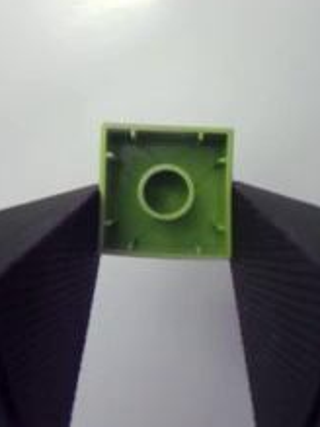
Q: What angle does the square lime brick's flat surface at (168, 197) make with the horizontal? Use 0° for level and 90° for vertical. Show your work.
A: Normal (right, down, forward): (-0.04, 0.05, -1.00)
Up: (-0.17, -0.06, -0.98)
Result: 10°
